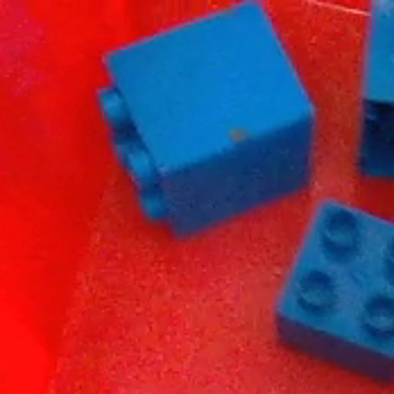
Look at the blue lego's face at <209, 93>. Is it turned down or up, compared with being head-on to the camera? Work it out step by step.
Normal (right, down, forward): (-0.09, -0.46, -0.88)
Result: Up
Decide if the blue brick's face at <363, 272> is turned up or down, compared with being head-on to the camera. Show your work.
Normal (right, down, forward): (-0.12, -0.44, -0.89)
Result: Up
